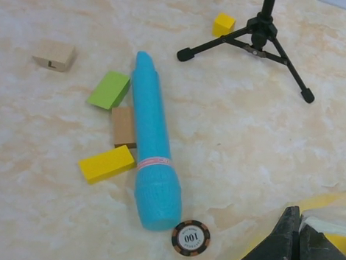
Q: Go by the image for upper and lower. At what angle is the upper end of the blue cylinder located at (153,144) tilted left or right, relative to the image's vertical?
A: 8 degrees left
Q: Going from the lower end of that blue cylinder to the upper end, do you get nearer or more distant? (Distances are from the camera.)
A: more distant
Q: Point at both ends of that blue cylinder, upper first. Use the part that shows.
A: (140,51) and (165,230)
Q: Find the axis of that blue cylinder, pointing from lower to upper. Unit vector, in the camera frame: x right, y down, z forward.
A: (-0.11, -0.79, 0.61)
